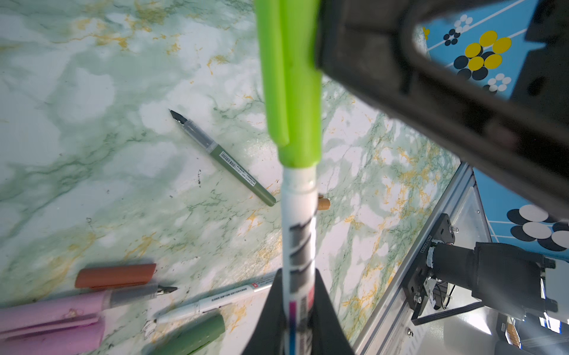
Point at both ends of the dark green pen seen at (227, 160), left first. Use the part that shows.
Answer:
(170, 109) and (274, 204)
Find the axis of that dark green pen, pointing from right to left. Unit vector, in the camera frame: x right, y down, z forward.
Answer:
[-0.69, -0.64, -0.33]
